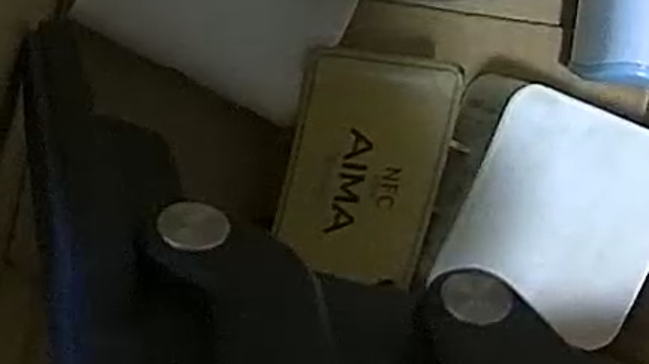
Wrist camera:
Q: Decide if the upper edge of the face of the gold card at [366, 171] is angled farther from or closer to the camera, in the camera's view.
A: Closer.
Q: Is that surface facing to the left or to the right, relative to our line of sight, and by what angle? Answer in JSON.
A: {"direction": "right", "degrees": 8}
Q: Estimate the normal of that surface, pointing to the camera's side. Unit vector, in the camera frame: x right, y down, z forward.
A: (0.08, 0.26, -0.96)
